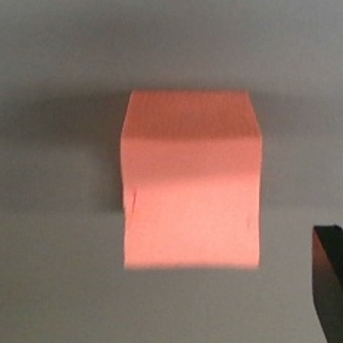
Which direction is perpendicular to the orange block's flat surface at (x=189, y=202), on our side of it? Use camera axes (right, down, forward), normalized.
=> x=-0.02, y=0.39, z=-0.92
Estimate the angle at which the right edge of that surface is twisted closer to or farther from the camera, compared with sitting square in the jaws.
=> 1° closer
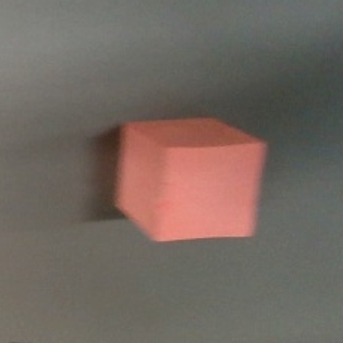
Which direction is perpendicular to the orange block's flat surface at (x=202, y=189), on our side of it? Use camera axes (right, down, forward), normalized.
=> x=0.43, y=0.30, z=-0.85
